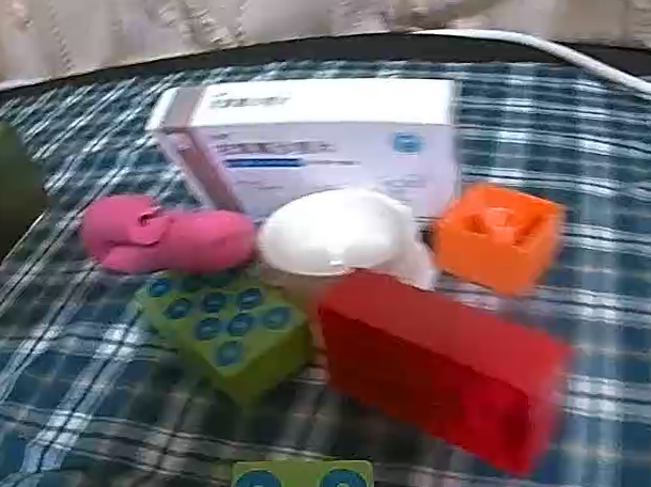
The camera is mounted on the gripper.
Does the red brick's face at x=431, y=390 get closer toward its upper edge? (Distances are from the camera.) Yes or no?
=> yes
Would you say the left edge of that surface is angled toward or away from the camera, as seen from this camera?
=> away from the camera
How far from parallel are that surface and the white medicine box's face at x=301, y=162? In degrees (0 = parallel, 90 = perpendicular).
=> 30 deg
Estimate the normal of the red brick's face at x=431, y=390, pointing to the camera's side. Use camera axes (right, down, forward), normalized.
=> x=-0.60, y=0.49, z=-0.63
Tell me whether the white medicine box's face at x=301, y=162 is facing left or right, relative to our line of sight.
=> left
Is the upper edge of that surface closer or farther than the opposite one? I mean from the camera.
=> closer
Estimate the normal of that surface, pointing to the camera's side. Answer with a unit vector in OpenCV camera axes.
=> x=-0.22, y=0.83, z=-0.51
